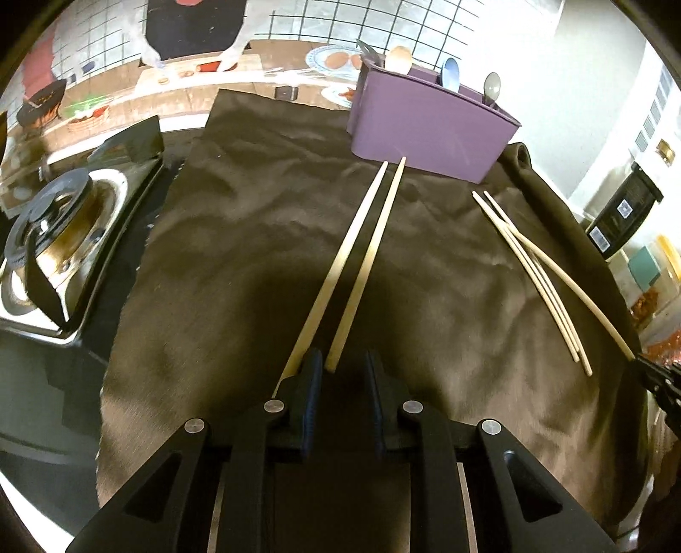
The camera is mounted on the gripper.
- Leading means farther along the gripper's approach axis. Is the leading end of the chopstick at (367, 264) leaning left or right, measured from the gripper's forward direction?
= right
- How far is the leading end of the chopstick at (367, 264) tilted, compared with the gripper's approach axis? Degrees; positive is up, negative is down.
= 39
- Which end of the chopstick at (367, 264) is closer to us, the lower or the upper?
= lower
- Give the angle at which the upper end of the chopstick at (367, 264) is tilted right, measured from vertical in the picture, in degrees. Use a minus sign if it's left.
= 20
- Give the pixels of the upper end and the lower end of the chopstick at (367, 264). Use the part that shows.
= (404, 156) and (328, 371)
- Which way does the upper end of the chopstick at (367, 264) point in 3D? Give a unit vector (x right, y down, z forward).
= [0.32, -0.74, 0.59]
